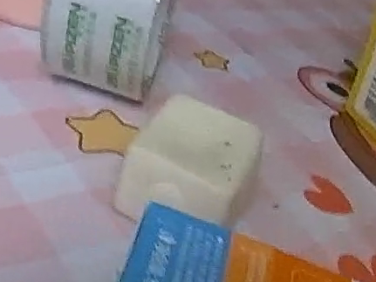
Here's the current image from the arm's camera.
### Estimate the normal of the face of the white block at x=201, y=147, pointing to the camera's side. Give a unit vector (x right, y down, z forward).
[0.30, -0.80, -0.53]

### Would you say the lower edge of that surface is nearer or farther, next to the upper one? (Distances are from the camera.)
Nearer.

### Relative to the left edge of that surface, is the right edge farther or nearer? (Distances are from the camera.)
Farther.

